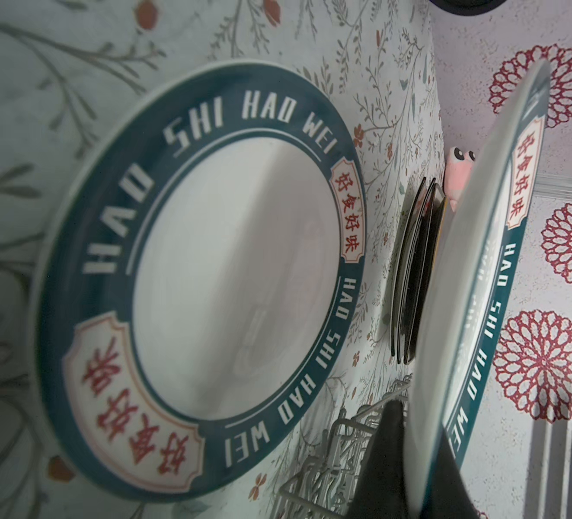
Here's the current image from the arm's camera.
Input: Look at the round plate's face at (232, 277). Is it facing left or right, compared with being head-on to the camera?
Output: Right.
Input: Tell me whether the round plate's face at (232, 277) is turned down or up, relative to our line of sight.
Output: Down.
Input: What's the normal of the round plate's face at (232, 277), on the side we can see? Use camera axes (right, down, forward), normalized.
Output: x=0.78, y=0.18, z=-0.59
